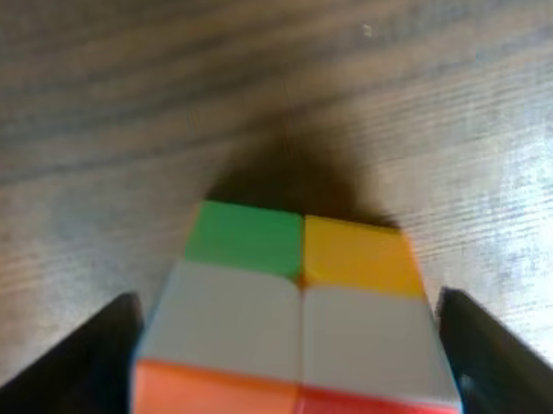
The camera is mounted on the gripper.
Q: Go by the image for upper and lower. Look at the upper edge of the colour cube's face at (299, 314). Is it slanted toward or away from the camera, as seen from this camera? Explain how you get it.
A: Normal (right, down, forward): x=0.14, y=-0.89, z=-0.44
Result: away
